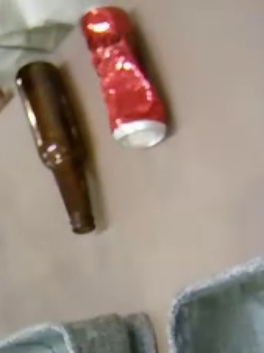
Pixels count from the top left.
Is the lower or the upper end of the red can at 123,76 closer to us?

the lower end

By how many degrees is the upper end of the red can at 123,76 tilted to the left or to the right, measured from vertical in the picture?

19 degrees to the left

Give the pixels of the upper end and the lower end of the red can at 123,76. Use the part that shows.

97,7 and 146,147

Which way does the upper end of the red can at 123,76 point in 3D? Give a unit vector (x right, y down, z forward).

x=-0.20, y=-0.92, z=0.32

